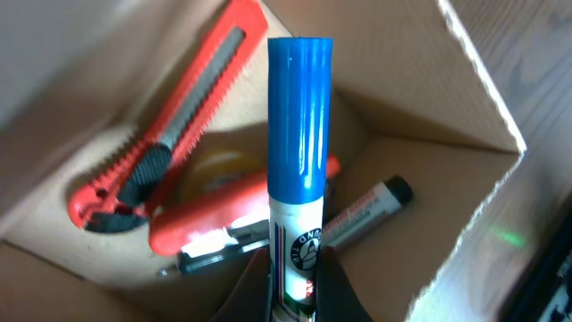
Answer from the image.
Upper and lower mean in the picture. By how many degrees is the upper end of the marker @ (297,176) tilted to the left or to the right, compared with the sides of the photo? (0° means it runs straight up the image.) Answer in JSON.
{"direction": "right", "degrees": 2}
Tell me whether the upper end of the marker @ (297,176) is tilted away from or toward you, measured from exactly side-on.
toward
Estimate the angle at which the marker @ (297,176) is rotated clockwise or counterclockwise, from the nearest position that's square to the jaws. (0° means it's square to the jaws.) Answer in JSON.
{"direction": "CW", "degrees": 1}
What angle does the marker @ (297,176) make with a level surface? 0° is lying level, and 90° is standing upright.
6°
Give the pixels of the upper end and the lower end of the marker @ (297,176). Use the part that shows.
(301,37) and (292,321)
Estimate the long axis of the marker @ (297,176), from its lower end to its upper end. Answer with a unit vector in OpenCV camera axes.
(0.02, -0.96, -0.28)
